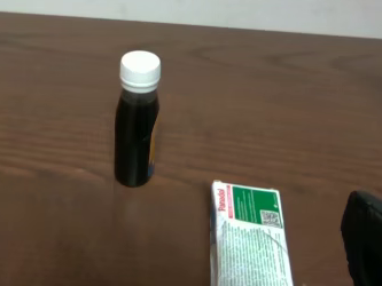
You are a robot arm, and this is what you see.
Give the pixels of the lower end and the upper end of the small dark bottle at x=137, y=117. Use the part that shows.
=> x=131, y=187 and x=142, y=51
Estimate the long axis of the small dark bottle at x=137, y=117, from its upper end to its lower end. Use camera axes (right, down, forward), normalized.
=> [-0.14, 0.81, 0.57]
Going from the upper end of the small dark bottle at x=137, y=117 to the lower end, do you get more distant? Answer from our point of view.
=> Yep.
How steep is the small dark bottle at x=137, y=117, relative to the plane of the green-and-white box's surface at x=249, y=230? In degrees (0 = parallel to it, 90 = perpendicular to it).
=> 86 degrees.
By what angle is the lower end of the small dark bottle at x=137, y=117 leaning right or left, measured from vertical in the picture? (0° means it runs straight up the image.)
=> 5 degrees left.
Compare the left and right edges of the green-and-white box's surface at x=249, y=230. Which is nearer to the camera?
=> The left edge.
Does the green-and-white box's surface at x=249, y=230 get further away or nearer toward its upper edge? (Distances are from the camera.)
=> Further away.
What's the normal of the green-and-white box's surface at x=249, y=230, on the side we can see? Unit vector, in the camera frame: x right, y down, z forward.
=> [0.15, -0.77, -0.62]
